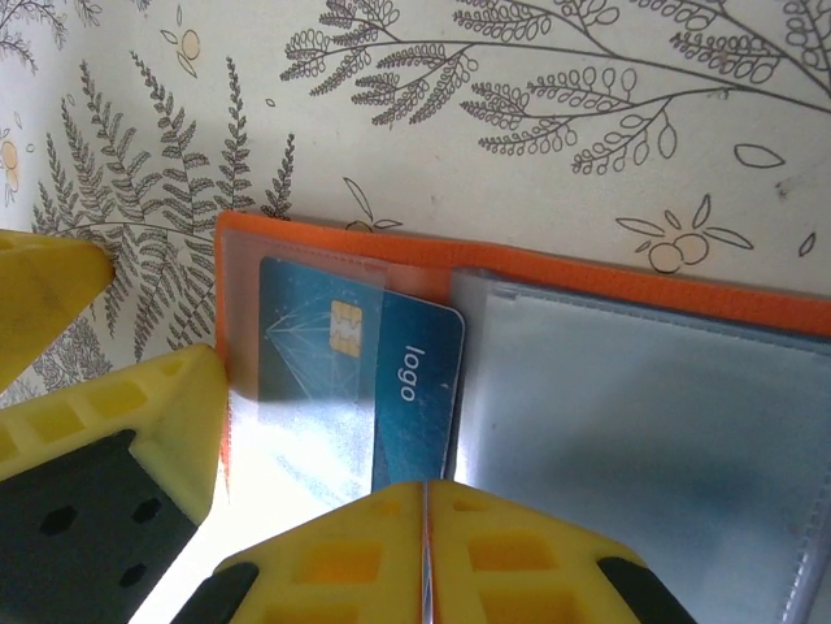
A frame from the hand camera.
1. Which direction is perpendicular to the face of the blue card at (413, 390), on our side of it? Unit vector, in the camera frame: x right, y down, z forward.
(-0.53, 0.21, -0.82)
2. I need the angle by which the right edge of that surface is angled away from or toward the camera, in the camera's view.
34 degrees toward
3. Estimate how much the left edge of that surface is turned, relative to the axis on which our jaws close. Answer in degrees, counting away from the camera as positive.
32
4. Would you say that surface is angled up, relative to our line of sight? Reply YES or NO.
NO
